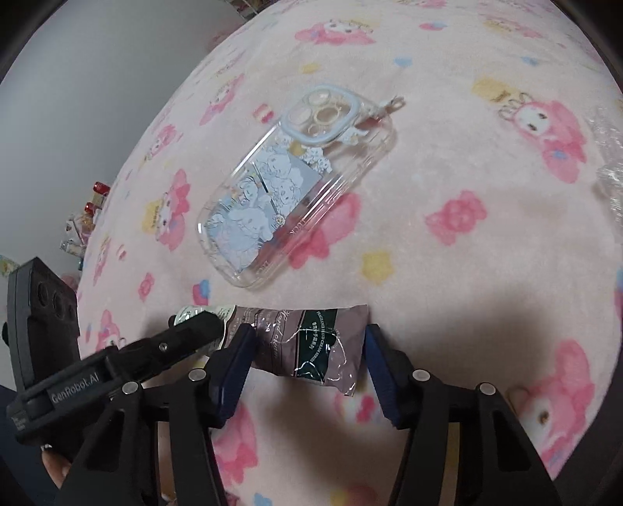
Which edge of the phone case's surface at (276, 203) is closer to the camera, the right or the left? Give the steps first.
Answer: Normal (right, down, forward): x=-0.17, y=0.07, z=-0.98
Result: right
